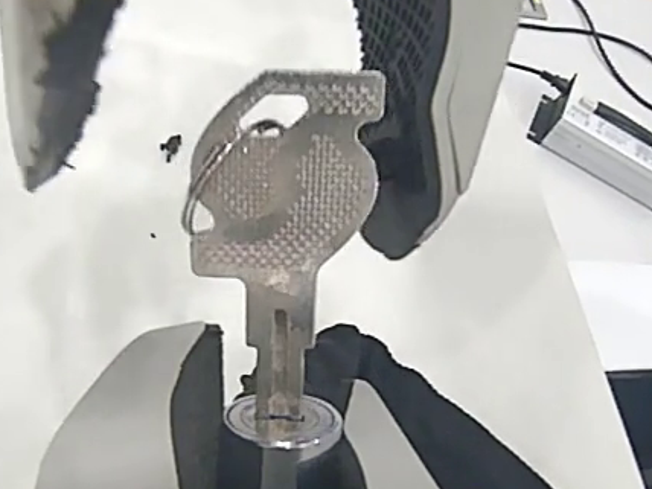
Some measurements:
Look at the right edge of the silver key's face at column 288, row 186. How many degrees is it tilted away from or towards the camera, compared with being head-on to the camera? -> 1° away from the camera
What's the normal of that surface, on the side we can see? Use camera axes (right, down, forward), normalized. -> (0.07, 0.15, -0.99)
